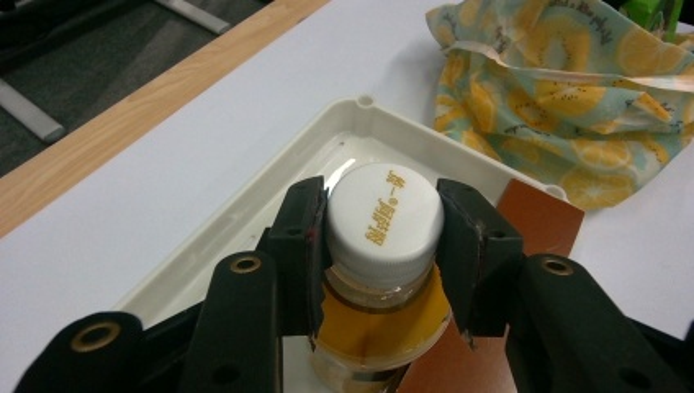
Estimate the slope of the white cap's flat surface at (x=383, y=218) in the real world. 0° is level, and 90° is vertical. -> 2 degrees
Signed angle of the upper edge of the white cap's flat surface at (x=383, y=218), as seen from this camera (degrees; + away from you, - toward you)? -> 31
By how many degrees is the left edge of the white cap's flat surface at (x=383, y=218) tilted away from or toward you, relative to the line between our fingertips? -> 3 degrees toward me
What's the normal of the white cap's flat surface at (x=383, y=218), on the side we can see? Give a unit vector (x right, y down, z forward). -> (0.04, -0.57, -0.82)
